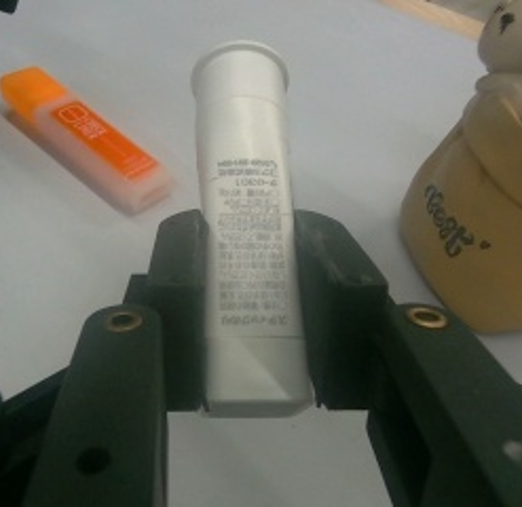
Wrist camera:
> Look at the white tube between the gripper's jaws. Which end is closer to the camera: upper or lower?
Lower
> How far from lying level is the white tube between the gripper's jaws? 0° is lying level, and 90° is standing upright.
20°
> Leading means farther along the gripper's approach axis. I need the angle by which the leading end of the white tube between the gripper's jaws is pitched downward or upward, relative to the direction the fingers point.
52° up
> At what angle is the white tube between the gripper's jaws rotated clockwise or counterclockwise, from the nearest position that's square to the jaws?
3° CCW
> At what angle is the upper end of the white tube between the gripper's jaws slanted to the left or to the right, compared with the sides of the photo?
4° left
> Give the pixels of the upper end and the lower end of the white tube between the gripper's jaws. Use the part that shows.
column 234, row 42 and column 261, row 416
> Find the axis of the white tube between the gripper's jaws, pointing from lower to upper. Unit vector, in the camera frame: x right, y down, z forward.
(-0.07, -0.94, 0.33)
